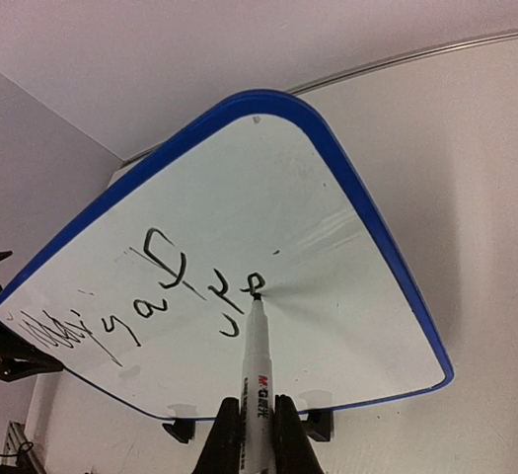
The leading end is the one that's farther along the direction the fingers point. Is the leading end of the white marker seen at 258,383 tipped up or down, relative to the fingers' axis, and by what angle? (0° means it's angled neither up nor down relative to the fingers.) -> 6° down
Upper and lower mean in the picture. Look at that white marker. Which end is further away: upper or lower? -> the upper end
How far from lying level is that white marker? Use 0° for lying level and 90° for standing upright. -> 28°
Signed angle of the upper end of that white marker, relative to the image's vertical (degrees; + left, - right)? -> 1
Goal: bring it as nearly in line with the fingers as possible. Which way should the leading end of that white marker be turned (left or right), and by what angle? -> 0°
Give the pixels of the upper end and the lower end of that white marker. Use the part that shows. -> 257,293 and 259,473
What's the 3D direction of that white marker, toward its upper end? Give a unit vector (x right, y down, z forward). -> x=-0.01, y=-0.34, z=0.94
